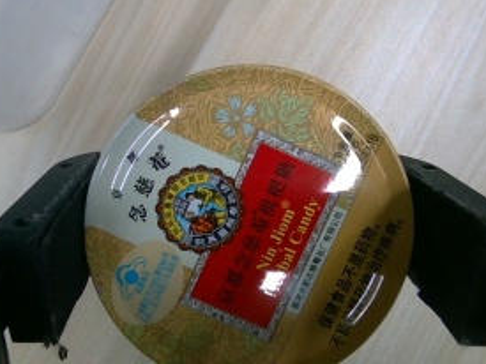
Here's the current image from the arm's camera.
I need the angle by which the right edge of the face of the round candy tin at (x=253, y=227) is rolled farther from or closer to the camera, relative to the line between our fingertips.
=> 2° closer to the camera
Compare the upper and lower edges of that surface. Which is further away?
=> the lower edge
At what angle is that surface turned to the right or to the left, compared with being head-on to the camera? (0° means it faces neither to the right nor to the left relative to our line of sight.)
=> 5° to the right
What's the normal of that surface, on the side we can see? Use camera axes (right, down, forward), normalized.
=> (0.06, 0.12, -0.99)
